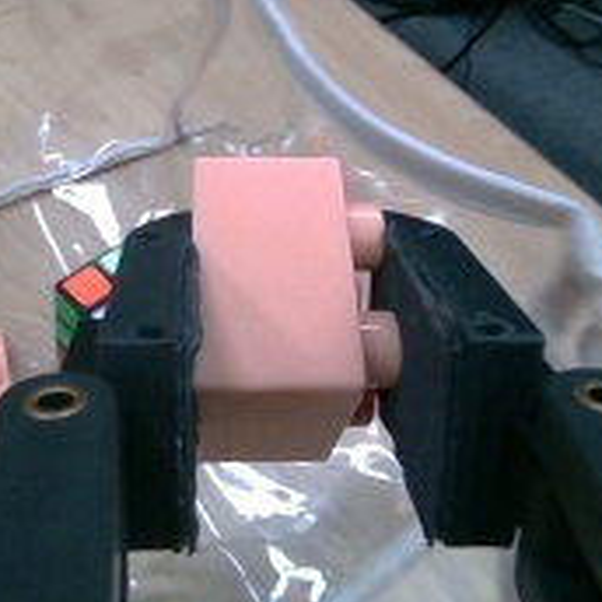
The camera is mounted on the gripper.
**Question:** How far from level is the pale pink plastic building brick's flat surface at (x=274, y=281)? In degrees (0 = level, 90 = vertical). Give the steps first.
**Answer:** Normal (right, down, forward): x=0.11, y=-0.46, z=-0.88
Up: x=0.23, y=-0.56, z=-0.80
Result: 10 degrees

